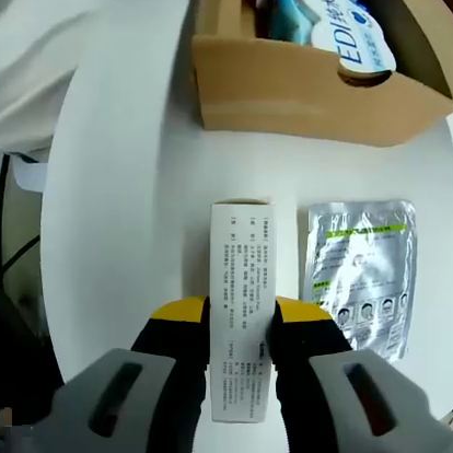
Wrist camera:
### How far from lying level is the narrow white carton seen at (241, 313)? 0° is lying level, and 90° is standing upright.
6 deg.

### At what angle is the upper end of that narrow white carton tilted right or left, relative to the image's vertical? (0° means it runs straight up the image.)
1 deg right.

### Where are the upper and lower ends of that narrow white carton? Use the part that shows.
(243, 201) and (237, 422)

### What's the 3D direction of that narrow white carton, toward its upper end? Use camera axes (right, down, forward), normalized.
[0.02, -0.99, 0.11]

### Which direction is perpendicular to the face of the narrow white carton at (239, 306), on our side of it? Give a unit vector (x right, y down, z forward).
[-0.07, -0.11, -0.99]

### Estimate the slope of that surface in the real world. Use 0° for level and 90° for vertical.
8 deg.

